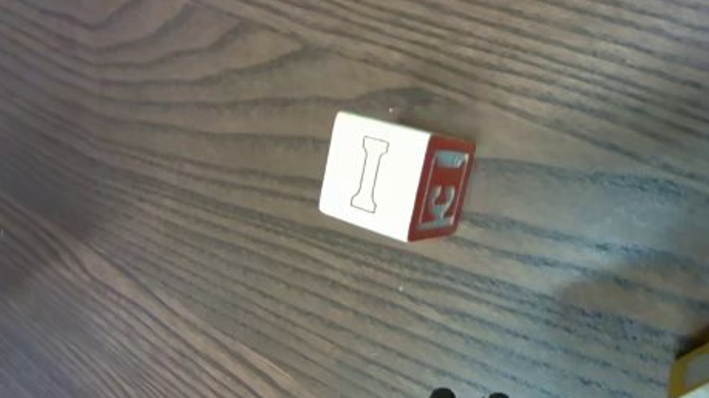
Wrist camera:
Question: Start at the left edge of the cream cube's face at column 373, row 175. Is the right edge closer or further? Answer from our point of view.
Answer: Closer

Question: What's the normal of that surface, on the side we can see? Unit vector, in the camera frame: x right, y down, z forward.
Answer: [-0.58, 0.09, -0.81]

